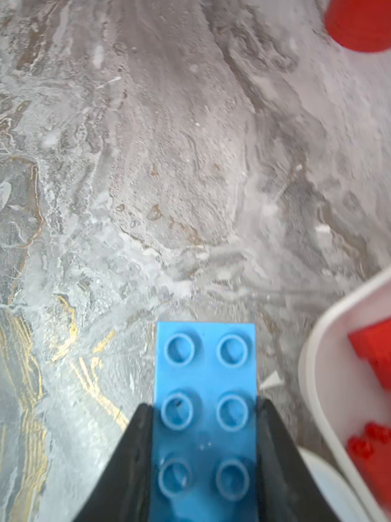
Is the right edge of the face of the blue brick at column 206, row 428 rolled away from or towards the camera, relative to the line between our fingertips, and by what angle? 1 degree towards the camera
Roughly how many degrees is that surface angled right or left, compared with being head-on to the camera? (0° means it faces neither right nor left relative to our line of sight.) 0 degrees
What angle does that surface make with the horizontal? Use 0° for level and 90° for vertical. 3 degrees
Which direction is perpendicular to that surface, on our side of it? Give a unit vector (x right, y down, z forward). (-0.03, -0.32, -0.95)
